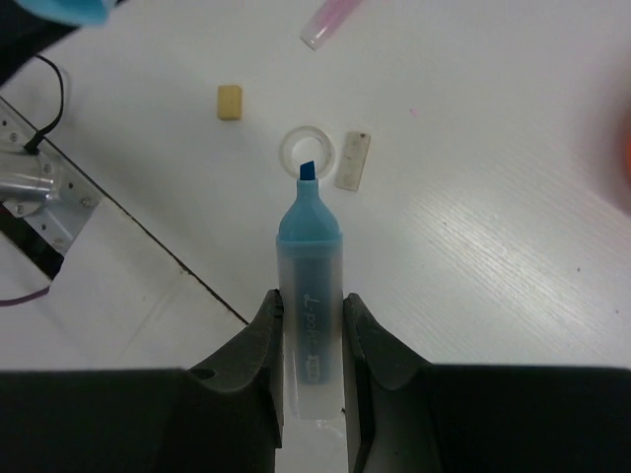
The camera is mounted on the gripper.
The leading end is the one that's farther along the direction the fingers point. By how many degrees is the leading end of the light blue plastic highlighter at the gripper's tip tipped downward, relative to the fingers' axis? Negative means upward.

-60

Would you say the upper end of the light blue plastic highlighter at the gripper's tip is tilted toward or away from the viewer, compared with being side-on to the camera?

Toward.

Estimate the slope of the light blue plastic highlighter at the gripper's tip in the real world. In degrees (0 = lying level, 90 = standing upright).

18 deg.

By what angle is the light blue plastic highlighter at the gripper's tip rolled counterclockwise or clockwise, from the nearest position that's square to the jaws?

CCW by 2 deg.

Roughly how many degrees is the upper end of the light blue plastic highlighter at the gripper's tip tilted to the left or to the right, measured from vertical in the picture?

Left by 3 deg.

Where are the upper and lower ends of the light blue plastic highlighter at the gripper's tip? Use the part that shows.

(304,162) and (317,419)

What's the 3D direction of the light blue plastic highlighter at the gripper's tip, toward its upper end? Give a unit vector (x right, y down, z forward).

(-0.04, -0.95, -0.30)

